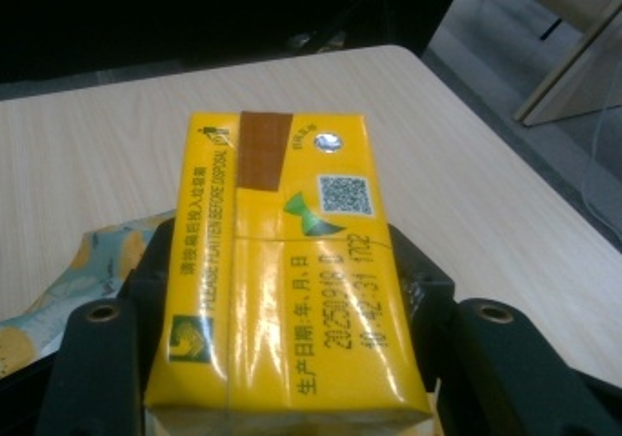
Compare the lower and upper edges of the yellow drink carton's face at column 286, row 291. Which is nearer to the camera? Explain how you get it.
Normal (right, down, forward): (0.12, -0.49, -0.87)
Result: the lower edge
